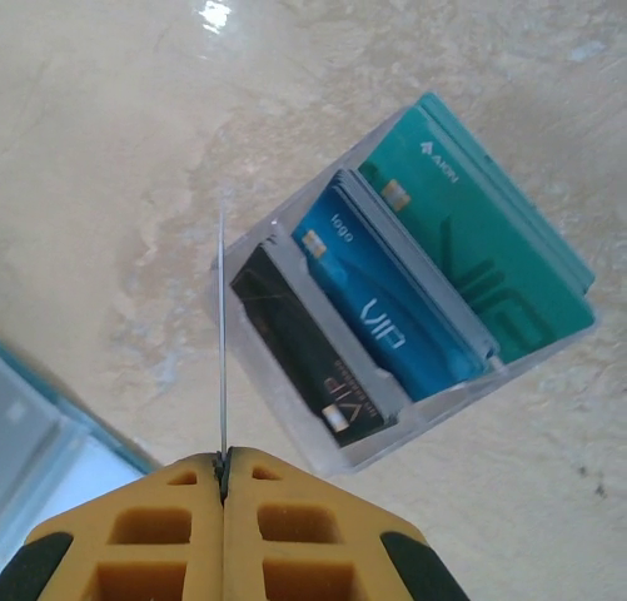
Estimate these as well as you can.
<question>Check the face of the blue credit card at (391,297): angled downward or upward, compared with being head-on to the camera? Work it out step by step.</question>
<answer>Normal (right, down, forward): (-0.62, 0.32, -0.72)
Result: Downward.</answer>
